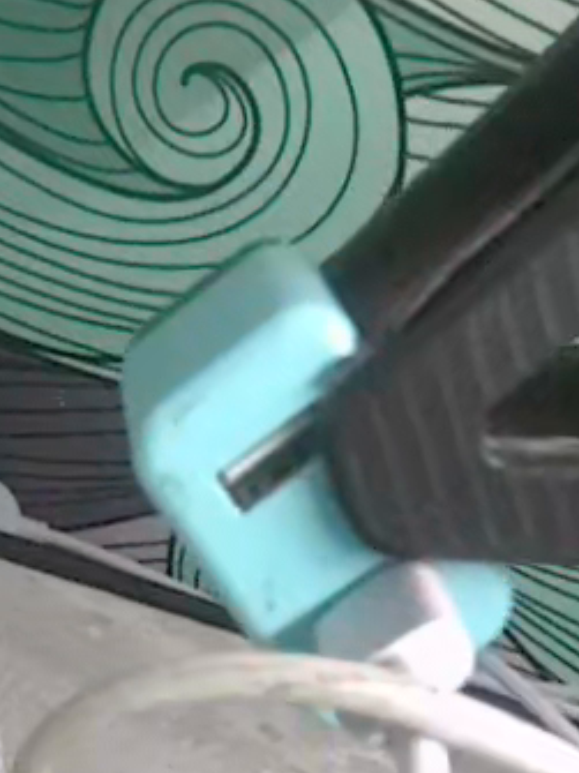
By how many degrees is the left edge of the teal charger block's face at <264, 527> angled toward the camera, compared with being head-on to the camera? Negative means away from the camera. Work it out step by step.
Normal (right, down, forward): [0.05, 0.17, -0.98]
Result: 2

